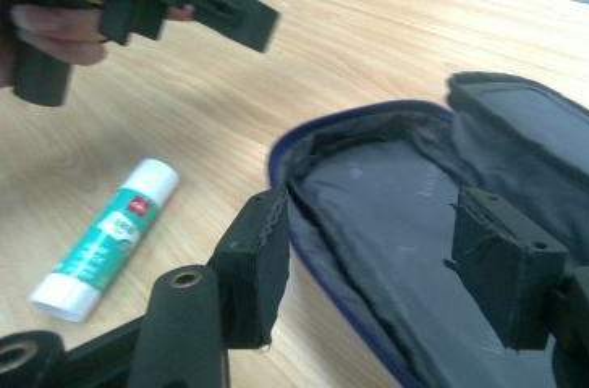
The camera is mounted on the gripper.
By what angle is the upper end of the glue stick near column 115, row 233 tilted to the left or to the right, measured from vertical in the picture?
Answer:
Right by 37°.
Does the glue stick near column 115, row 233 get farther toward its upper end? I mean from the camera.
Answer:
Yes.
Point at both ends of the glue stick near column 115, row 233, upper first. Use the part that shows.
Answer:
column 166, row 165 and column 53, row 315
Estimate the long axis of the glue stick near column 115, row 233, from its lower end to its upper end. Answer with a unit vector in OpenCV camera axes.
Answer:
[0.29, -0.75, 0.60]
